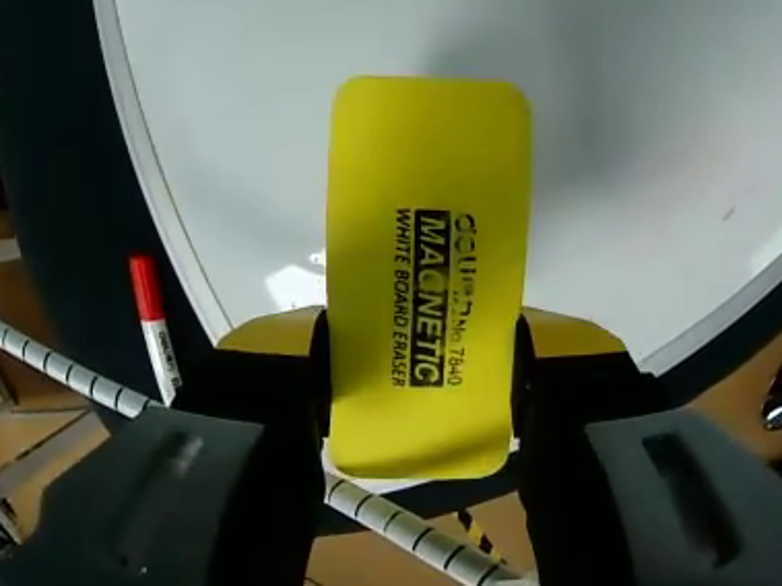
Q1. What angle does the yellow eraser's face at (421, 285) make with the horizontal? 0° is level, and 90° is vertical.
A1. 4°.

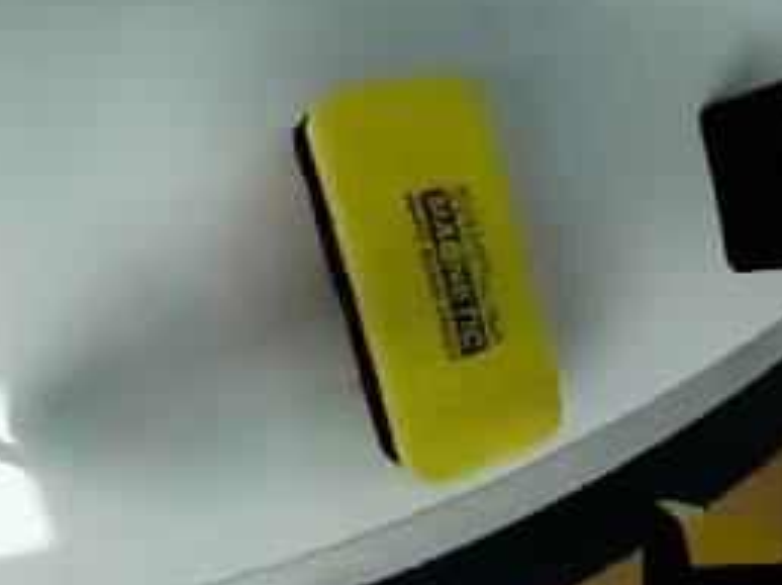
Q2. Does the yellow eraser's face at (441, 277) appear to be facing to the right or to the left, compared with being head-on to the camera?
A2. To the right.

